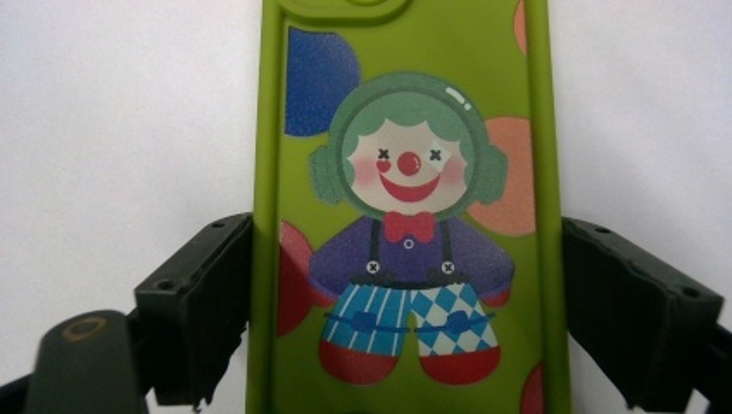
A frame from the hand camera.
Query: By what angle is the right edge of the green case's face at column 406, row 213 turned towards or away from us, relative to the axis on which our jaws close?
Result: 1 degree towards
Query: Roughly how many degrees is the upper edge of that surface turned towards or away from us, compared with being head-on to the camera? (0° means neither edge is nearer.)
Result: 7 degrees away
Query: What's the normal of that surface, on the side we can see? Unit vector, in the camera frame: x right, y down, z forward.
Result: x=-0.01, y=-0.13, z=-0.99
